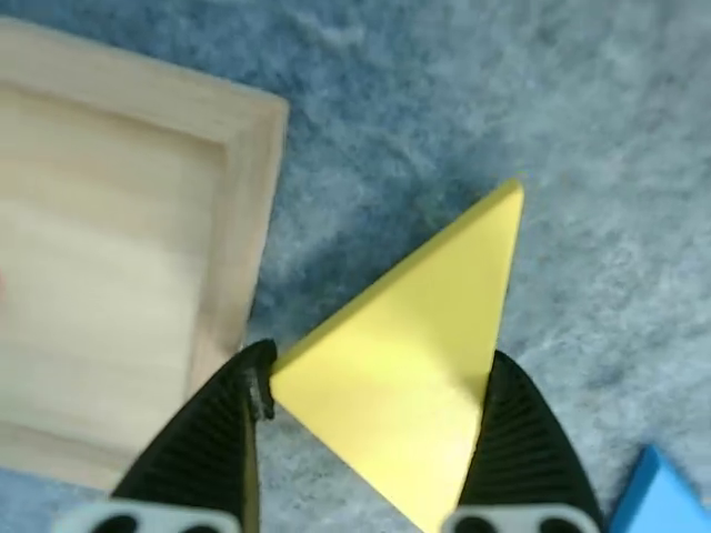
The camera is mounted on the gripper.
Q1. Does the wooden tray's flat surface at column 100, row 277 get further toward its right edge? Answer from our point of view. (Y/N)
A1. N

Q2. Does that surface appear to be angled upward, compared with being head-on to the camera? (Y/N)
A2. N

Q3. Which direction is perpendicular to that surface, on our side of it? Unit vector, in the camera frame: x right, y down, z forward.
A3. x=-0.07, y=0.47, z=-0.88

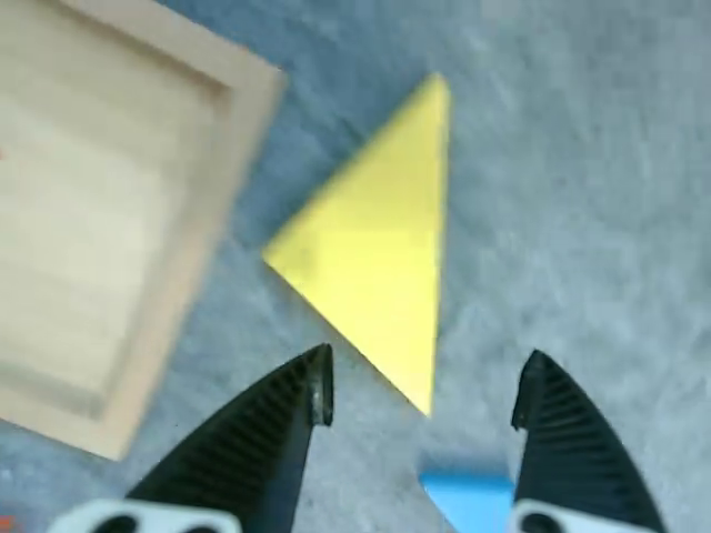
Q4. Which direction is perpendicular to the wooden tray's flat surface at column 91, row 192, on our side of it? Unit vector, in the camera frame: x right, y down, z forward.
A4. x=0.08, y=0.23, z=-0.97

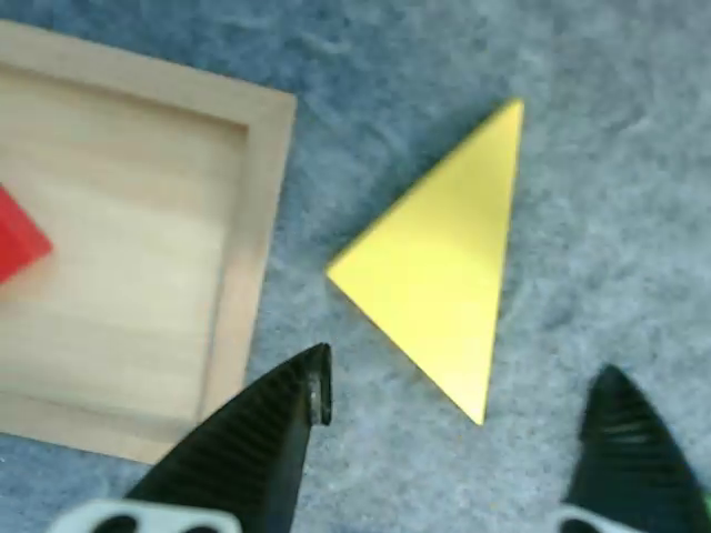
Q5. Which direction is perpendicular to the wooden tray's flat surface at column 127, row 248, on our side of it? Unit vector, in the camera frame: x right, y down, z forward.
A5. x=-0.02, y=0.32, z=-0.95

